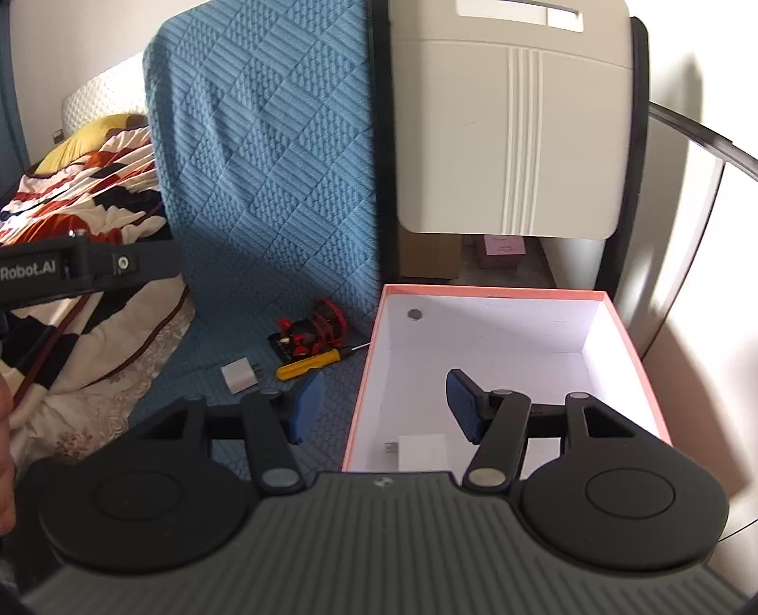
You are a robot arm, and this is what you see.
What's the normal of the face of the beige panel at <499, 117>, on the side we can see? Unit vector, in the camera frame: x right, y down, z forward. [-0.11, 0.55, -0.83]
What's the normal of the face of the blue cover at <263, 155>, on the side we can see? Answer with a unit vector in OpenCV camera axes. [-0.20, 0.56, -0.80]
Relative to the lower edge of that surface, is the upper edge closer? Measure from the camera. yes
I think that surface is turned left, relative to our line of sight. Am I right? yes
